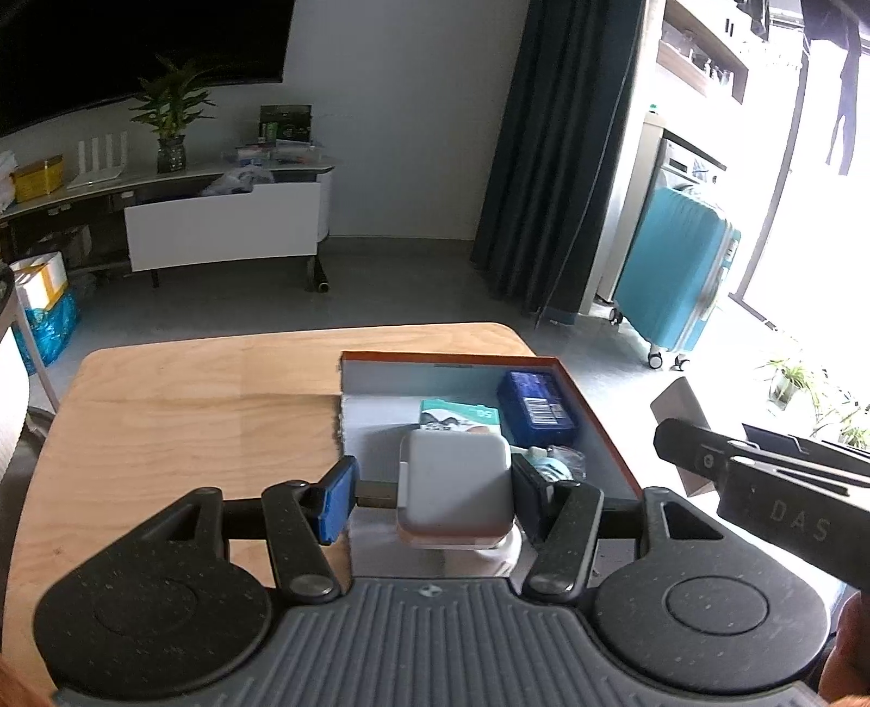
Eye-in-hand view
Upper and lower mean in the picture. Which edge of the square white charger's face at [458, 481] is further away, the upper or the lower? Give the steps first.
Normal (right, down, forward): (-0.01, -0.66, -0.75)
Result: Upper.

